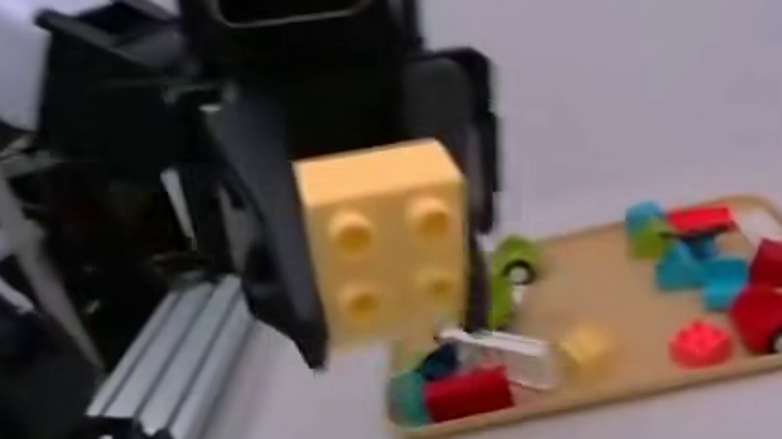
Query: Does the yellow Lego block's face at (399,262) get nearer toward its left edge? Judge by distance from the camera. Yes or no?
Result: Yes.
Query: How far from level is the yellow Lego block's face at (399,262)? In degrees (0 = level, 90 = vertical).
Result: 88°.
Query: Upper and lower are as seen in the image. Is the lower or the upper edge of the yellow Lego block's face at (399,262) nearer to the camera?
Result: The upper edge.
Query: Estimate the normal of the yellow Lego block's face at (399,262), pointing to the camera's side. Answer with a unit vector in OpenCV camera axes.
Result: [0.22, 0.36, -0.91]
